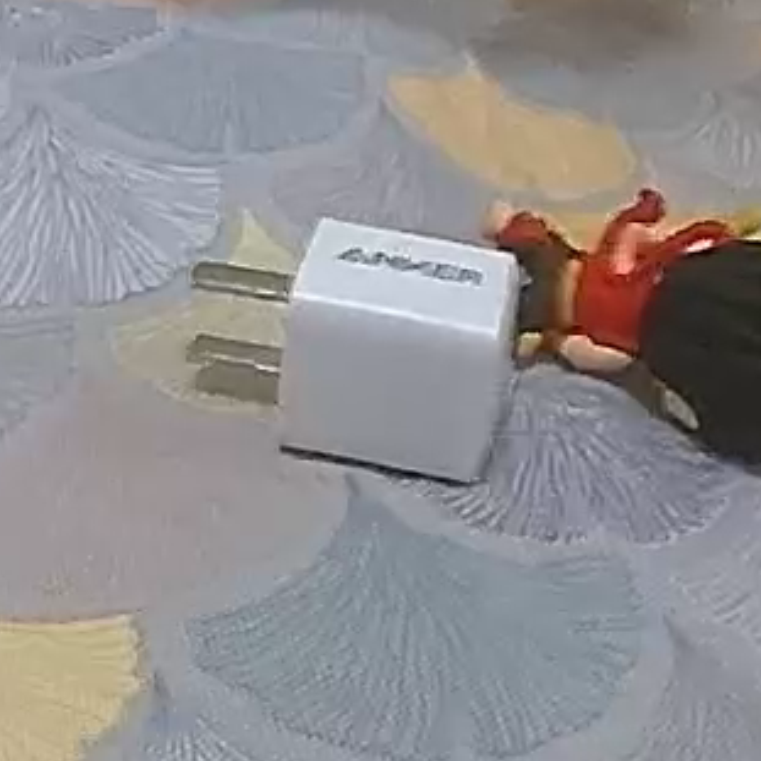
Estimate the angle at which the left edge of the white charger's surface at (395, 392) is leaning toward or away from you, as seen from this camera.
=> Away from me by 10°
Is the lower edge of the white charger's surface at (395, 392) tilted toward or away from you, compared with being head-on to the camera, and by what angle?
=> Away from me by 32°
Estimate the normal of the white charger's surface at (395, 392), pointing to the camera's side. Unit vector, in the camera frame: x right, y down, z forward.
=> x=-0.15, y=0.52, z=-0.84
